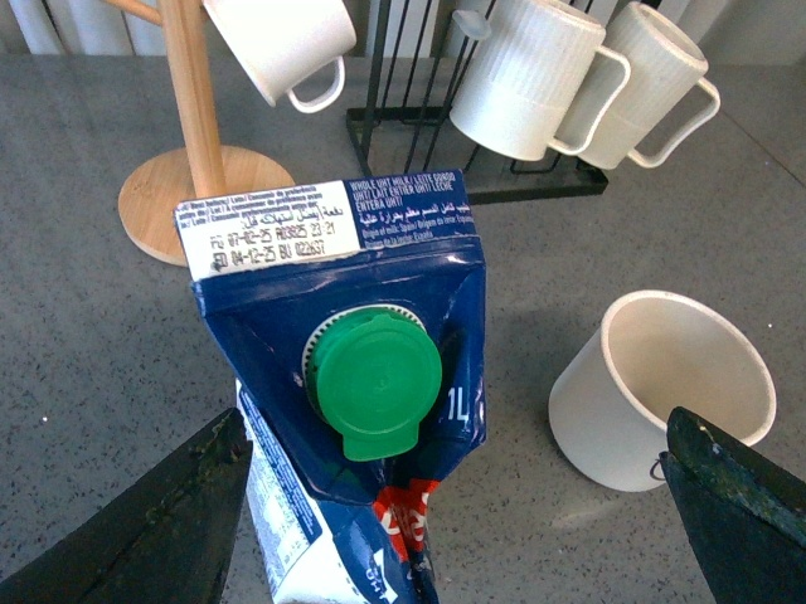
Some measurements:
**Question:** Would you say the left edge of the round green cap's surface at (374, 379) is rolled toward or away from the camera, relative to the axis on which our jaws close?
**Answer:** Toward.

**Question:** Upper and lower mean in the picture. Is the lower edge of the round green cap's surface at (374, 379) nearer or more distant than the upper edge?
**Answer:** More distant.

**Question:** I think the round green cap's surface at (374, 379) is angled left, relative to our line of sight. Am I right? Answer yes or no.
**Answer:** No.

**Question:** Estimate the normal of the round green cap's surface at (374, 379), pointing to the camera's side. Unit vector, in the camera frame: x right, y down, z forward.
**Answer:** [0.34, 0.11, -0.93]

